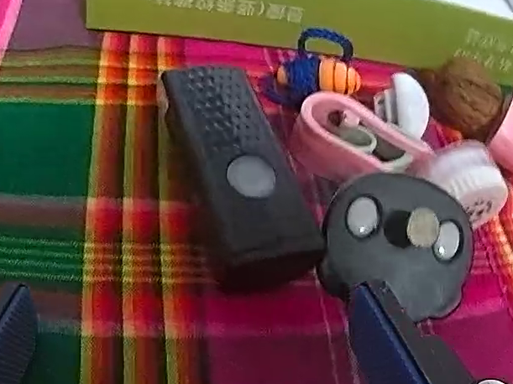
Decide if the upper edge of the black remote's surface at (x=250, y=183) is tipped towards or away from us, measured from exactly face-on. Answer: Away
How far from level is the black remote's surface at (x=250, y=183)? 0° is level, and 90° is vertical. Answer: 4°
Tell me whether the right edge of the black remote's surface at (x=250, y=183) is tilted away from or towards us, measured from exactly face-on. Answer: Away
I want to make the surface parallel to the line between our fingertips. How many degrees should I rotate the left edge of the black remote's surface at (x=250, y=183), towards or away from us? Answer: Turn it away from us by 11°
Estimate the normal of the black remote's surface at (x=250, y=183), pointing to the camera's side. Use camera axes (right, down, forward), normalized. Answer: [0.29, -0.55, -0.78]
